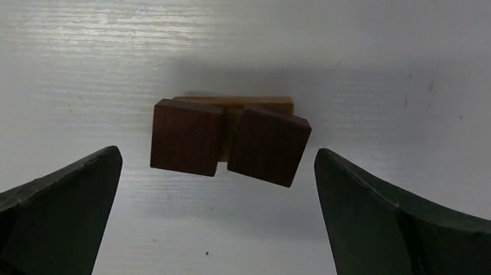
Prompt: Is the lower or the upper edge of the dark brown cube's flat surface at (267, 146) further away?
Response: the lower edge

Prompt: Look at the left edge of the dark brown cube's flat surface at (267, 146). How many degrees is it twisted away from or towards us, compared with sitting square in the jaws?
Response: away from us by 4 degrees

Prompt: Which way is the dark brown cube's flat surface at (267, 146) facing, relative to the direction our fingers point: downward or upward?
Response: upward

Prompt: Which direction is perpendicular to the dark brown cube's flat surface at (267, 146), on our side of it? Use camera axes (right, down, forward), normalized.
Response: (-0.04, 0.33, -0.94)

